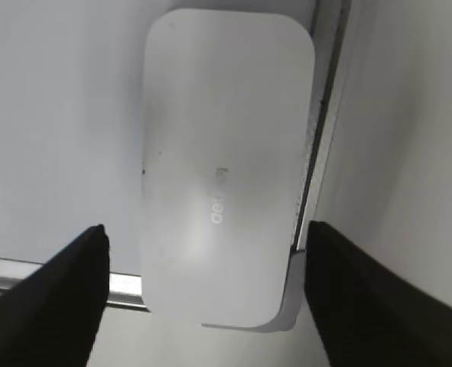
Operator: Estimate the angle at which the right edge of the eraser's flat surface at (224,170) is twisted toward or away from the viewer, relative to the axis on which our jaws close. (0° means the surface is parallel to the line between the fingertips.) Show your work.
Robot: Normal (right, down, forward): x=0.00, y=0.30, z=-0.95
Line between the fingertips: x=1.00, y=-0.01, z=0.07
Result: toward the viewer by 4°
